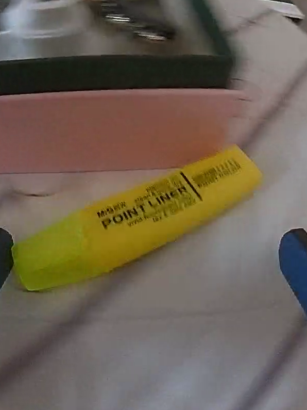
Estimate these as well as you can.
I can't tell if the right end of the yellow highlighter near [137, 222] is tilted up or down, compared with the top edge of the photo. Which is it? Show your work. Ends: right [254, 161]; left [17, 274]
Result: Up
